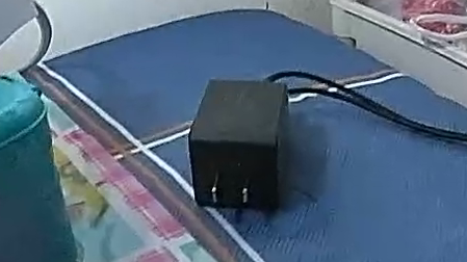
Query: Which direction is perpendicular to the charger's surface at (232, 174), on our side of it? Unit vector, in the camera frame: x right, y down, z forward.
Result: [-0.10, 0.47, -0.88]
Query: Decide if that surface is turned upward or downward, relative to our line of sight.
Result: downward
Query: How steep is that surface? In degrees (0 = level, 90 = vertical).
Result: 88°
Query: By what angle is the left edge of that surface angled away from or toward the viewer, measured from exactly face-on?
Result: 7° away from the viewer
